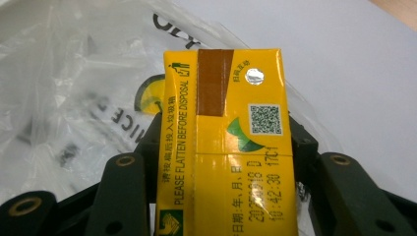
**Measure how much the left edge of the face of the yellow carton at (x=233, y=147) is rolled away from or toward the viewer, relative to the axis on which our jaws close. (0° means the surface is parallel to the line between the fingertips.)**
Away from the viewer by 2°

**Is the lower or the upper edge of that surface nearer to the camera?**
The lower edge

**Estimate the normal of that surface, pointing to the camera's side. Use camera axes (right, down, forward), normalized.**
[-0.02, -0.29, -0.96]

